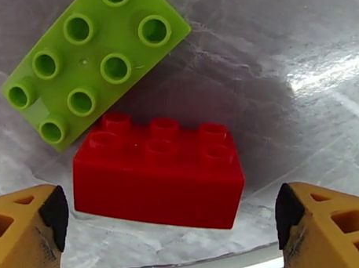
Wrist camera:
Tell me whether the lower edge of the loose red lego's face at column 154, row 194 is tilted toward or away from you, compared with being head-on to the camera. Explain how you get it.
Normal (right, down, forward): (-0.01, 0.41, -0.91)
Result: Away from me
